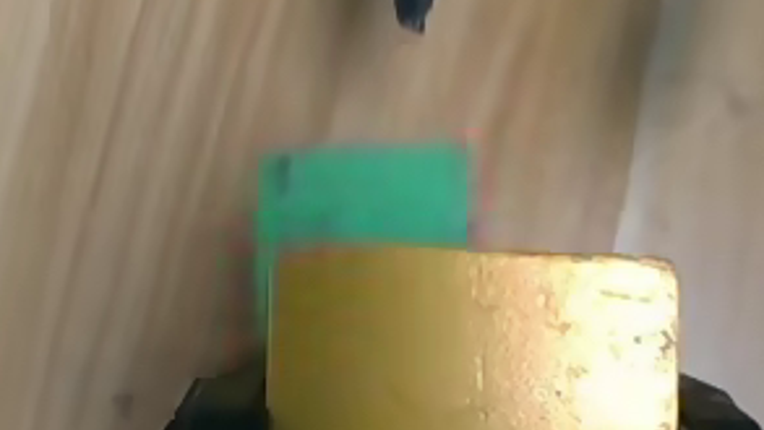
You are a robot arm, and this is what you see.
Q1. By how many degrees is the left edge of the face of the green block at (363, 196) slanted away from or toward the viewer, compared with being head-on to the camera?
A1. 1° away.

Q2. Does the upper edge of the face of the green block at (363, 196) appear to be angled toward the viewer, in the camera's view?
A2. Nope.

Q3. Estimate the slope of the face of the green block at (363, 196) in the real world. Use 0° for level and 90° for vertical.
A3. 5°.

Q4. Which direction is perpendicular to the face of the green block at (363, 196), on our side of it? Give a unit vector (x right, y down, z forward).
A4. x=0.00, y=-0.35, z=-0.94

